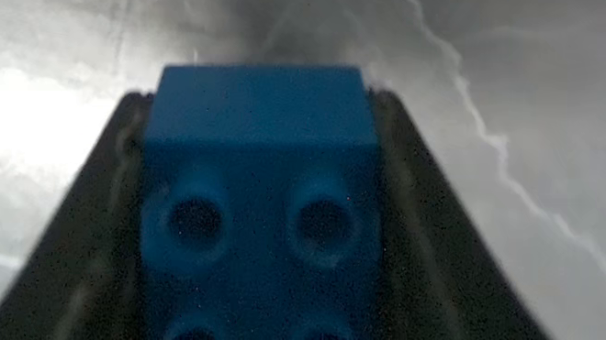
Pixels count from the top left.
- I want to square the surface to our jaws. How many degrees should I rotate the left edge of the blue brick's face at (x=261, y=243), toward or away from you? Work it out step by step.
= Normal (right, down, forward): [0.13, 0.38, -0.92]
Line between the fingertips: [1.00, -0.01, 0.08]
Result: turn it 3 deg away from me
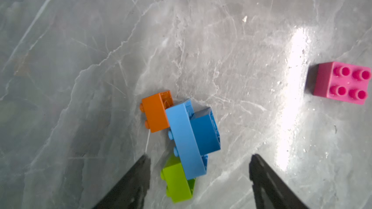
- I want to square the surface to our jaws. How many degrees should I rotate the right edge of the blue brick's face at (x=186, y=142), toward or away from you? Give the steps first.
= Normal (right, down, forward): [-0.20, 0.15, -0.97]
Line between the fingertips: [0.99, 0.01, -0.12]
Result: turn it 5 deg away from me
